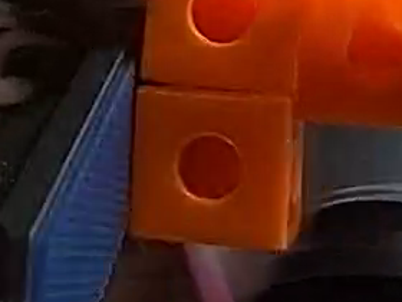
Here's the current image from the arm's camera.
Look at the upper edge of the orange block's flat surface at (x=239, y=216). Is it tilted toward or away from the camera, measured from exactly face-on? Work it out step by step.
Normal (right, down, forward): (-0.12, 0.17, -0.98)
Result: Toward the camera
